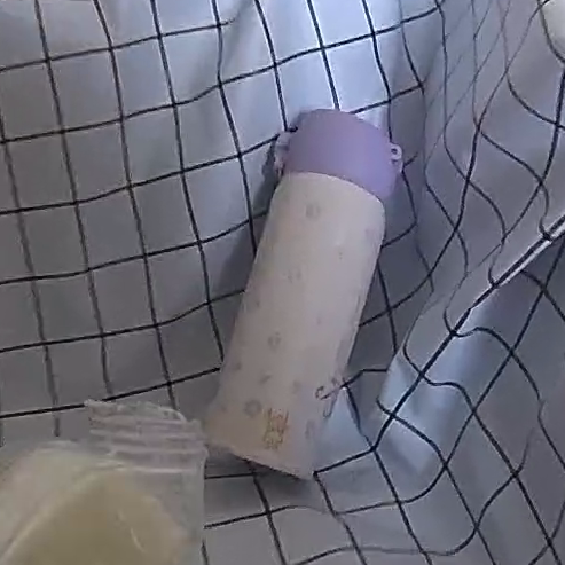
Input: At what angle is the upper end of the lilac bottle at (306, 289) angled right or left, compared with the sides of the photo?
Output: 16° right
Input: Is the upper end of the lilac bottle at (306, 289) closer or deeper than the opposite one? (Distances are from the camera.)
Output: deeper
